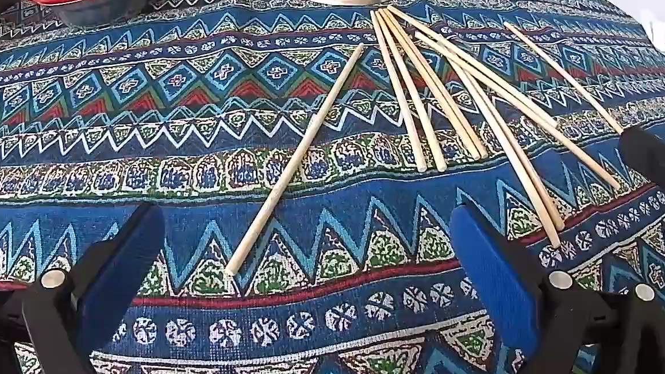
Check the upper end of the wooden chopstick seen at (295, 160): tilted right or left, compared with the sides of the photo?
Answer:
right
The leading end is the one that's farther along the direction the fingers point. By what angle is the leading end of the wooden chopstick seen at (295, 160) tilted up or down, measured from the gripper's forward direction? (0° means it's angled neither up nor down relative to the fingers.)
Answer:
up by 24 degrees
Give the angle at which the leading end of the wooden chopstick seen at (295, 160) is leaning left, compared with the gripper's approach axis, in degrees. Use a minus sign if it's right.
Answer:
-24
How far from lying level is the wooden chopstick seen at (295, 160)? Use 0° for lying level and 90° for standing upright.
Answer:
0 degrees
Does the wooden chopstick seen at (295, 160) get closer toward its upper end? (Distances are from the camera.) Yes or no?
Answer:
no
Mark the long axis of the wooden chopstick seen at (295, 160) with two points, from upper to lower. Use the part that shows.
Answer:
(361, 43) and (228, 275)
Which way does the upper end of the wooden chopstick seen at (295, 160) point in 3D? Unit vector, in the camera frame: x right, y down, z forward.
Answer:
(0.32, -0.73, 0.60)
